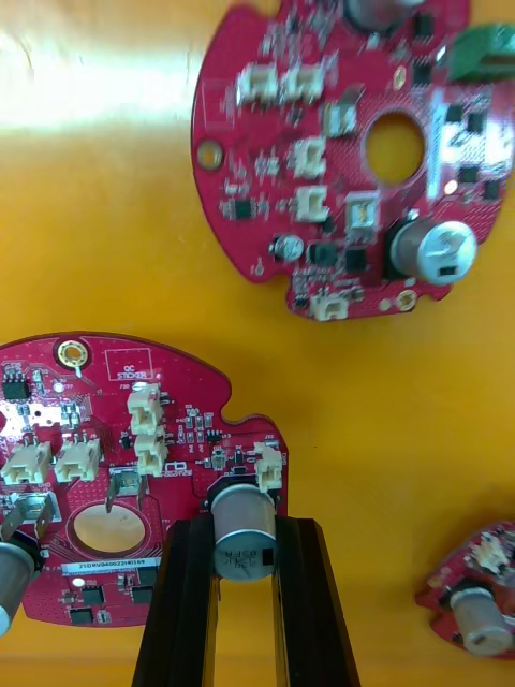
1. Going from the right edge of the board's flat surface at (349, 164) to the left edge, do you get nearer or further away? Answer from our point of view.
nearer
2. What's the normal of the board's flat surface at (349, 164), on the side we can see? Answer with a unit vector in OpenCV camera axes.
[0.22, 0.29, -0.93]
